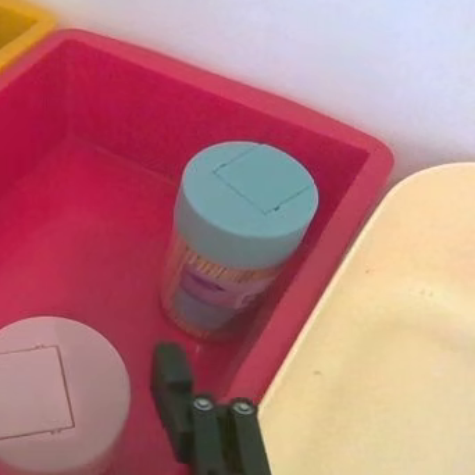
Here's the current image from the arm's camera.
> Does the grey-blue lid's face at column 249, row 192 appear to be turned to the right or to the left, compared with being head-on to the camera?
to the right
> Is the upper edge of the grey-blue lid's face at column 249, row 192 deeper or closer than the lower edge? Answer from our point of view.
deeper
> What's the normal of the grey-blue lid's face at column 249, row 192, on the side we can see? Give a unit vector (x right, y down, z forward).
(0.21, -0.59, -0.78)
